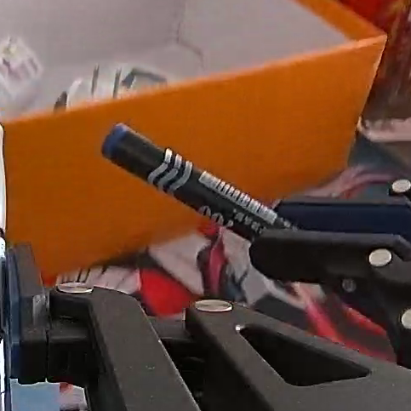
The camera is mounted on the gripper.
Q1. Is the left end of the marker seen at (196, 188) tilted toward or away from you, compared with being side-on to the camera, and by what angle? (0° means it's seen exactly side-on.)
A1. 2 degrees away

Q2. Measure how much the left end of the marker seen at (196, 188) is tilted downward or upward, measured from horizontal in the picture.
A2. 29 degrees up

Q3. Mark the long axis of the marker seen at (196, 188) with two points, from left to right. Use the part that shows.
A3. (105, 138) and (287, 238)

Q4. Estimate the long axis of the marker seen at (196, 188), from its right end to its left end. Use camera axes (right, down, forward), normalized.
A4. x=-0.88, y=-0.48, z=0.01

